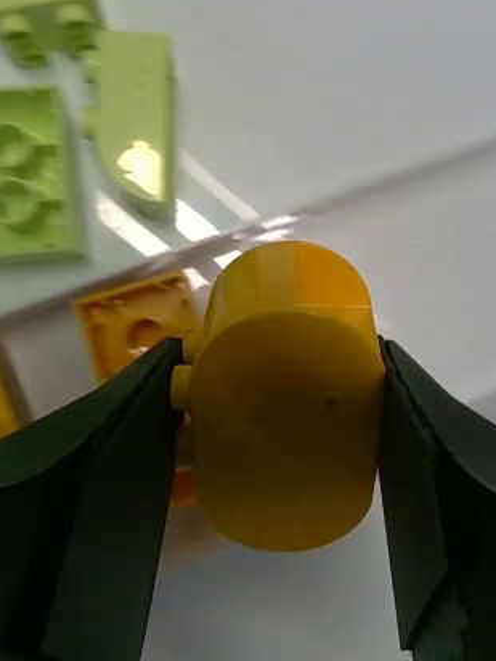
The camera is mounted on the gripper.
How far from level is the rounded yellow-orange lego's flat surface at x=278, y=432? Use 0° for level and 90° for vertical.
24 degrees
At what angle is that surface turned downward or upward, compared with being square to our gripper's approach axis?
30 degrees up
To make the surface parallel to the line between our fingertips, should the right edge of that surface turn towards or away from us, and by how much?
turn it 2 degrees towards us
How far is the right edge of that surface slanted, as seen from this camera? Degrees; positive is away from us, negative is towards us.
-1
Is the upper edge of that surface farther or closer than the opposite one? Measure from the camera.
closer
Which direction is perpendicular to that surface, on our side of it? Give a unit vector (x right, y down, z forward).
x=-0.06, y=0.42, z=-0.91
